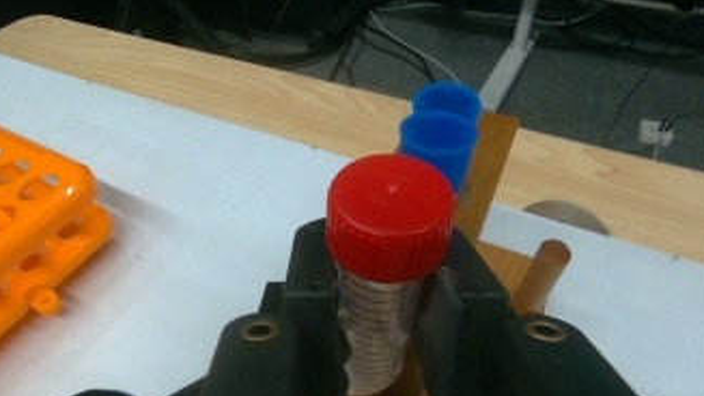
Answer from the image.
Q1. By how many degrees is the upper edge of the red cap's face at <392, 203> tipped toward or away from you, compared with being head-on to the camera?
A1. 41 deg away from me

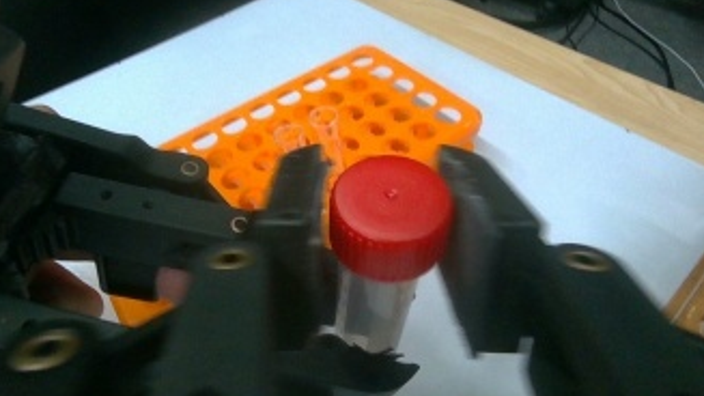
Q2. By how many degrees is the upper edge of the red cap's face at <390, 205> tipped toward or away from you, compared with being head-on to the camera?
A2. 40 deg away from me

